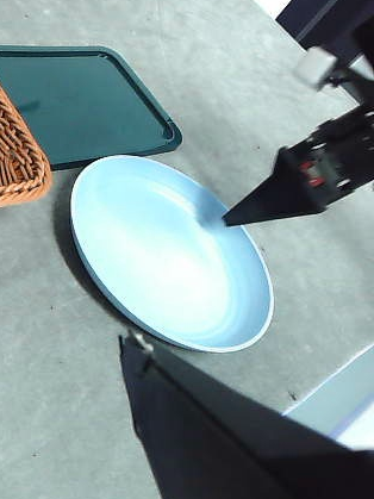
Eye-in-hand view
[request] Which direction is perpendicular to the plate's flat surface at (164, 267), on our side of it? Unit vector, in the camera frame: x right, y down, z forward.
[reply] (0.60, -0.55, -0.58)
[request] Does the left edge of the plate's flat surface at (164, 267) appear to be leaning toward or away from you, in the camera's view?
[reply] toward
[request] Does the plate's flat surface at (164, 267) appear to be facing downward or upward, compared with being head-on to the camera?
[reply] up
